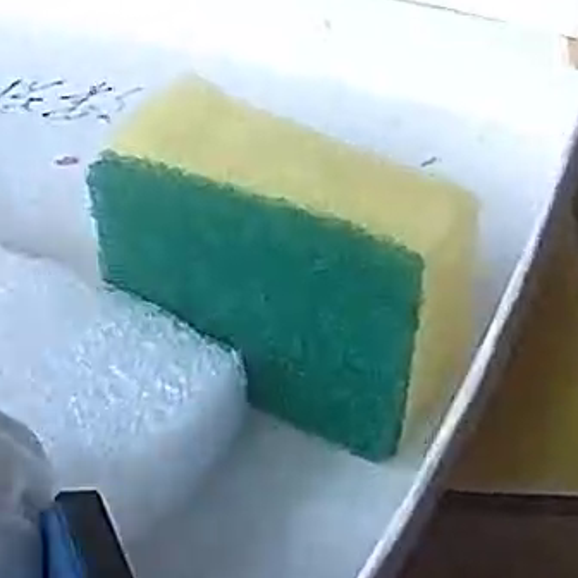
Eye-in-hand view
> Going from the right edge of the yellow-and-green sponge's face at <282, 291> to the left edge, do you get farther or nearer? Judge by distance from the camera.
Farther.
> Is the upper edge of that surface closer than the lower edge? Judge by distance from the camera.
Yes.
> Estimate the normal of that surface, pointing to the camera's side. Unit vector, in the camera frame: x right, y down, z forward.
[-0.46, 0.48, -0.75]
